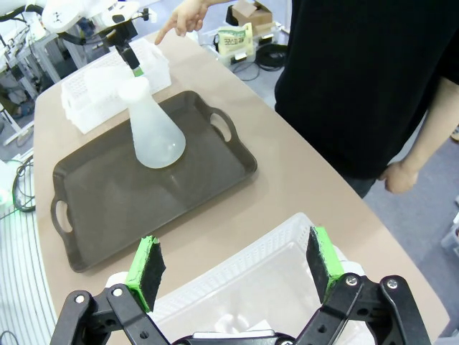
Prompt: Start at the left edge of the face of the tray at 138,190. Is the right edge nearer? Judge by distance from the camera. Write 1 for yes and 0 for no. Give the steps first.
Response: Normal (right, down, forward): x=-0.10, y=-0.53, z=-0.84
Result: 1

